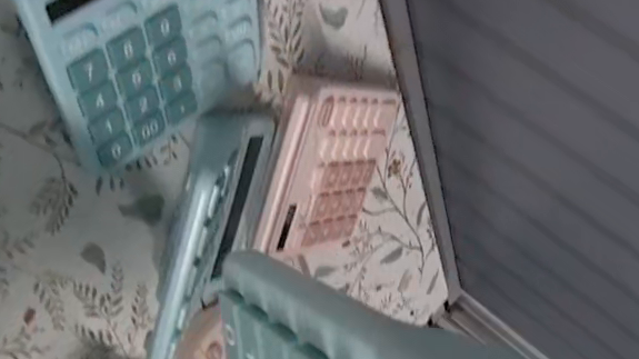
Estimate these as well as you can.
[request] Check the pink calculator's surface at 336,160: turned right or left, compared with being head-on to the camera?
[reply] Right
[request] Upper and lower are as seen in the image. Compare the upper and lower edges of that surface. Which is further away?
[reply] Lower
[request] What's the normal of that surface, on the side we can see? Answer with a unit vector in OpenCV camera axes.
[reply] (0.76, 0.45, -0.47)
